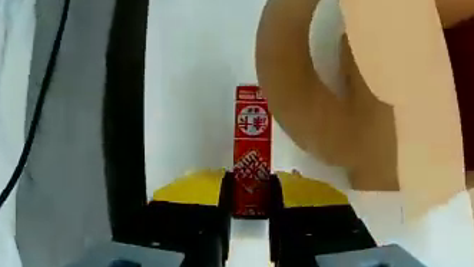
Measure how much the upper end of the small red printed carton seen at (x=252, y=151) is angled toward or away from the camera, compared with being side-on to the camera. Away by 2 degrees.
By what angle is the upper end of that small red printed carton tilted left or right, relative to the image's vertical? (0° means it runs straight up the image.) 0 degrees.
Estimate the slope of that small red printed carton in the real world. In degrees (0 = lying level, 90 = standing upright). 1 degree.
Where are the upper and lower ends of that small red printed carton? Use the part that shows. (x=252, y=85) and (x=252, y=217)
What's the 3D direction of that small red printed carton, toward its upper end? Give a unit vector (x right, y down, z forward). x=0.01, y=-1.00, z=0.10
